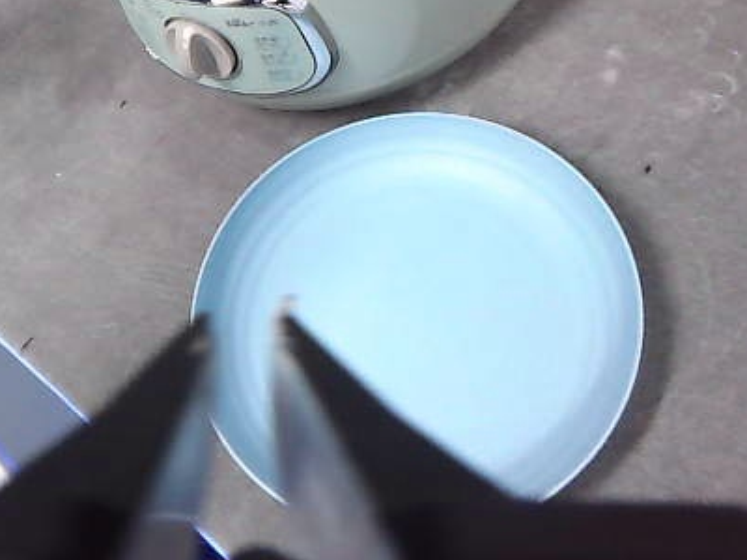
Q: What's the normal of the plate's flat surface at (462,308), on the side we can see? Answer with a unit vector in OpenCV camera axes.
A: x=-0.22, y=-0.35, z=-0.91
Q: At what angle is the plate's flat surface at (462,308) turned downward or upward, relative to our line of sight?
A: 19 degrees up
